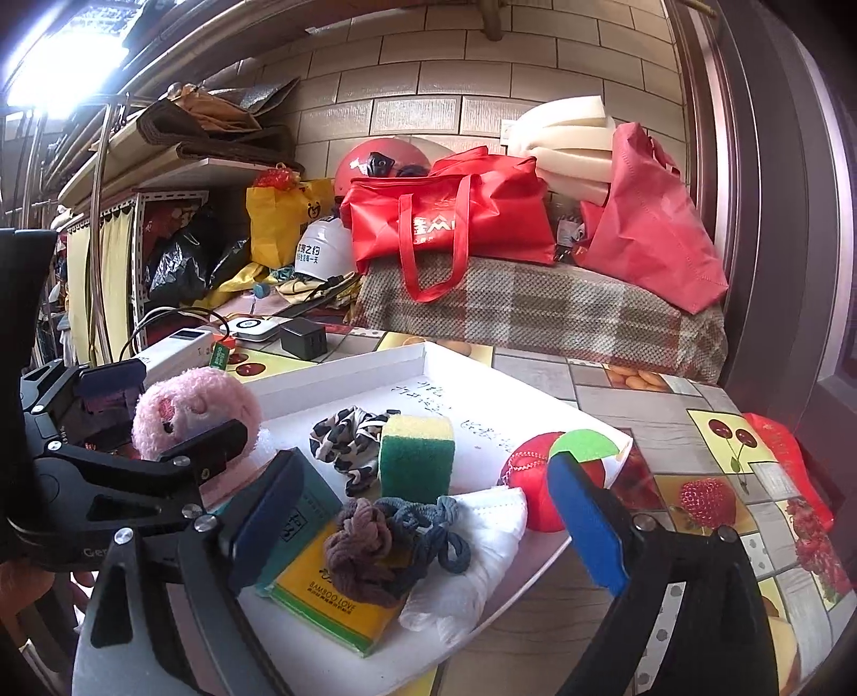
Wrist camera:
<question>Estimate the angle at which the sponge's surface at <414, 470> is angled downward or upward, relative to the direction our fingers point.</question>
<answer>down by 3°</answer>
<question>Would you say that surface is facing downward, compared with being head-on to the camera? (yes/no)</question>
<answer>yes</answer>
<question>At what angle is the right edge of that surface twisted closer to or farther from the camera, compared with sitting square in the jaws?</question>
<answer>closer by 3°</answer>
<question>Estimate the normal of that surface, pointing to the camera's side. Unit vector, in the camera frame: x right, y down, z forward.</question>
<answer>[-0.04, 0.27, -0.96]</answer>
